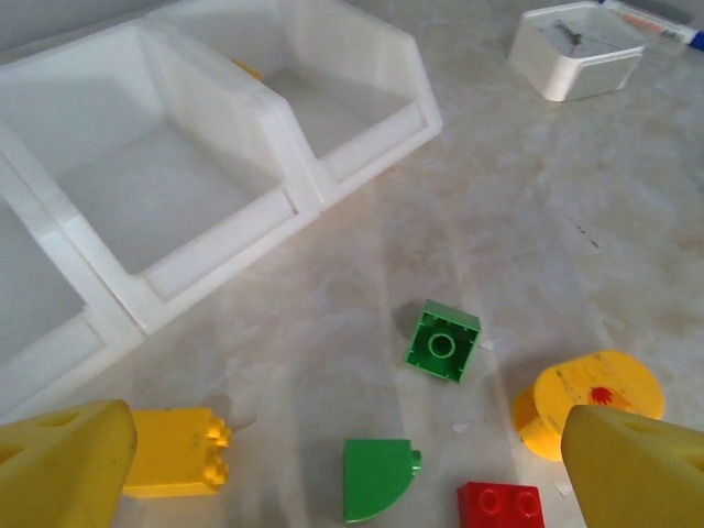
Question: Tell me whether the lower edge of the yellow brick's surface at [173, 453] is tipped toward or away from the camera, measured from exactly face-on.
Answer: toward the camera

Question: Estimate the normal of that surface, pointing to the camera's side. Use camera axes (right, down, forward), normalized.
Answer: x=0.05, y=-0.57, z=-0.82

